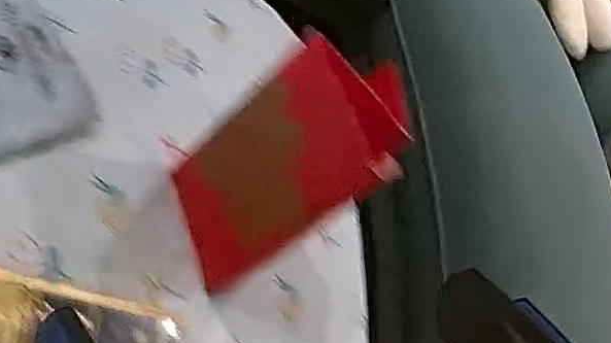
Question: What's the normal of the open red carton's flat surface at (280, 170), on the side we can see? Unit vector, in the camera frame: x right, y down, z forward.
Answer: [-0.59, 0.12, -0.80]

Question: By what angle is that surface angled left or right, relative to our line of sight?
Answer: left by 39 degrees

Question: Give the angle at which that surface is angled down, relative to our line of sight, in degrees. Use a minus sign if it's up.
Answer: 9

